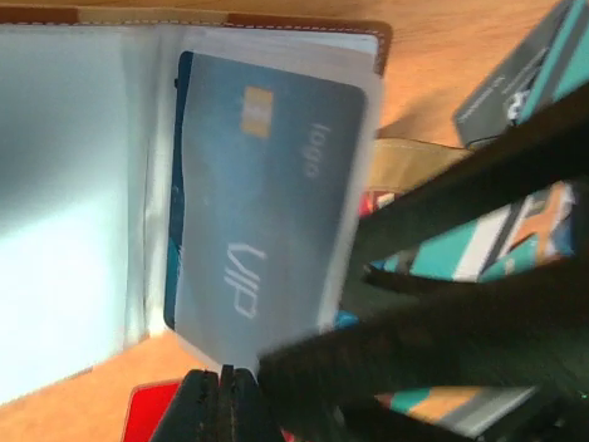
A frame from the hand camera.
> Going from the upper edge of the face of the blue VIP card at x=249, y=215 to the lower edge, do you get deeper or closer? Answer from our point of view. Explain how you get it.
Normal (right, down, forward): (-0.61, 0.25, -0.75)
Result: Deeper.
